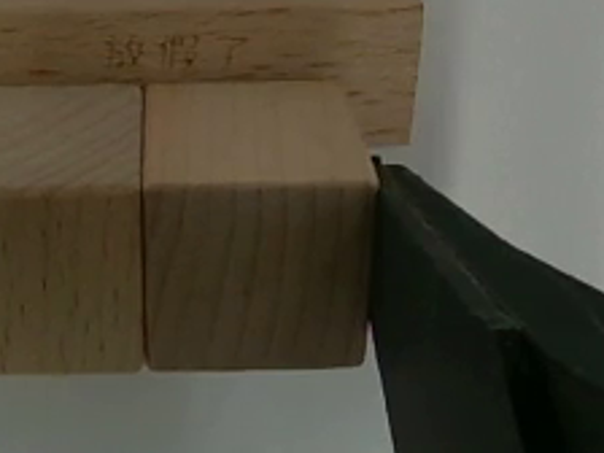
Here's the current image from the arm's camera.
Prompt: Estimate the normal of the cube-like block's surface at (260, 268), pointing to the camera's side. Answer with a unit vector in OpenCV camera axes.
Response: x=0.14, y=0.50, z=-0.85

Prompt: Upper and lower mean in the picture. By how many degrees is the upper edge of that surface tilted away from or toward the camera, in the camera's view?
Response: Toward by 33 degrees.

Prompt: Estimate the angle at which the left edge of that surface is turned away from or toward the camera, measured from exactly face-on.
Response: Toward by 7 degrees.

